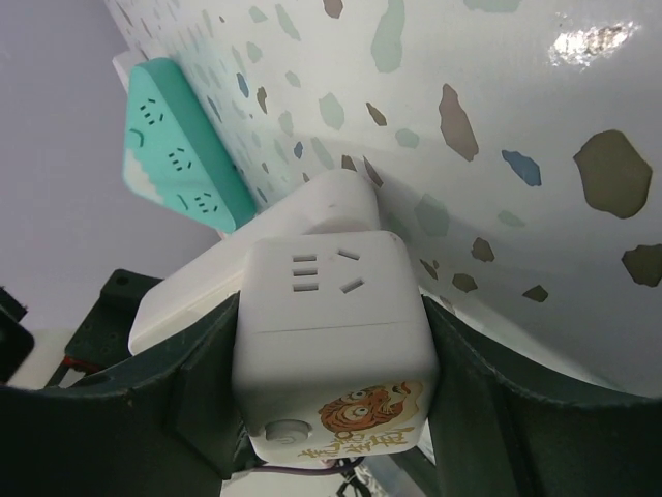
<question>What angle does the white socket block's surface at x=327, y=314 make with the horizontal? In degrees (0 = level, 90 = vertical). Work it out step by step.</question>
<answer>Normal (right, down, forward): [-0.06, -0.66, -0.75]
Up: [-0.80, 0.52, -0.30]
Result: 86 deg</answer>
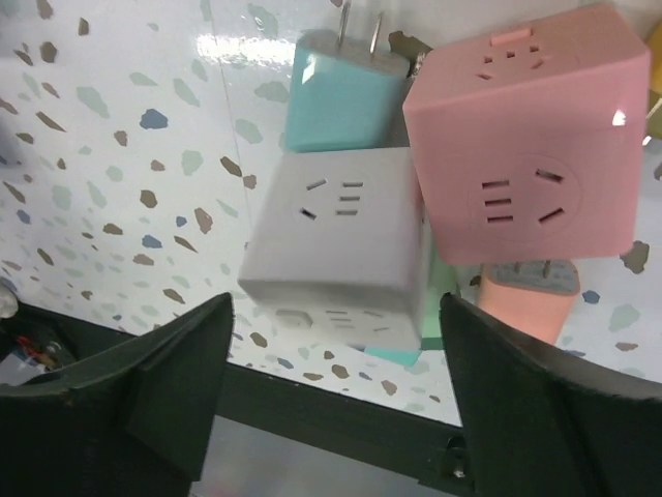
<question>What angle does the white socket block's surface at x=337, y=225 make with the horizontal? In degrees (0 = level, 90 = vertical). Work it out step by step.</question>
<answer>Normal (right, down, forward): [-0.30, -0.58, -0.76]
Up: [-0.31, 0.63, -0.71]
Result: 74 deg</answer>
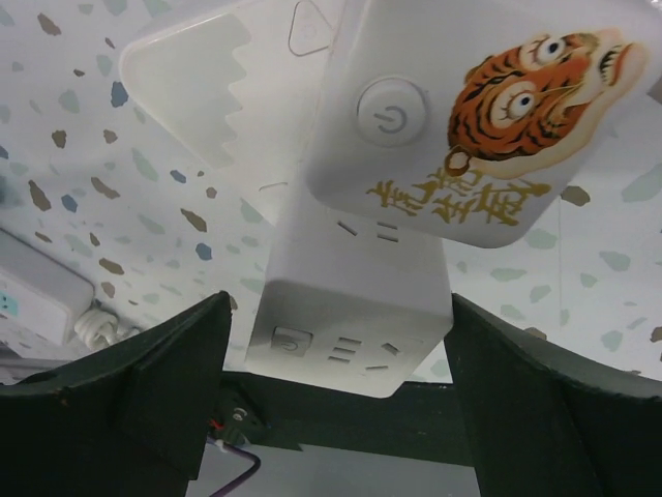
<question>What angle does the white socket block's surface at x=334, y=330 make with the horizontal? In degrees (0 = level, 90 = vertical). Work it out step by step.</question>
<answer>Normal (right, down, forward): [-0.06, 0.65, -0.76]
Up: [-0.29, 0.62, -0.73]
Result: 14 deg</answer>
